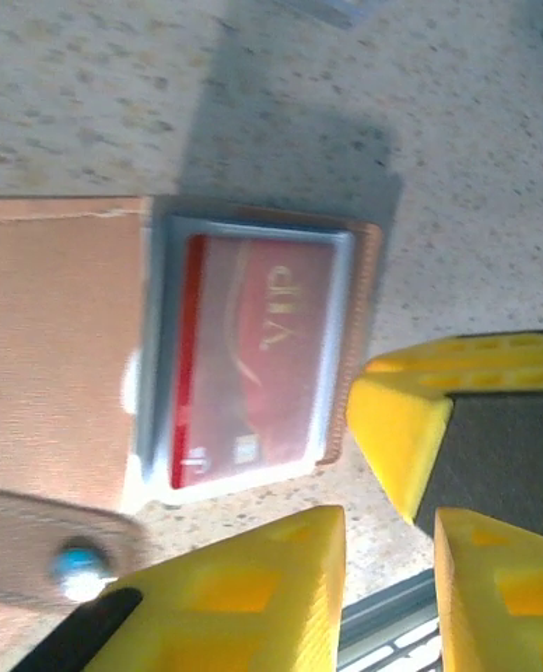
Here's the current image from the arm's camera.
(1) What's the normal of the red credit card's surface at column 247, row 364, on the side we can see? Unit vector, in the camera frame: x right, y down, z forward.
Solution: x=0.47, y=0.32, z=-0.82
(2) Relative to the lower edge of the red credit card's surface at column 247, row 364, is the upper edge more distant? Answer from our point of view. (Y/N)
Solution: N
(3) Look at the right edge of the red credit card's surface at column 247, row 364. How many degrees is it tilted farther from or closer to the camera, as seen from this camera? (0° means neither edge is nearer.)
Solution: farther from the camera by 28 deg
